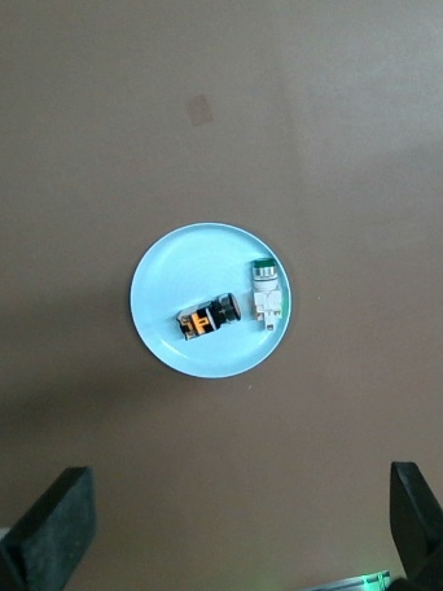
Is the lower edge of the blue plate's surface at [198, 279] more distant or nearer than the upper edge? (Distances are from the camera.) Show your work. Normal (right, down, forward): [-0.06, 0.23, -0.97]
Result: more distant
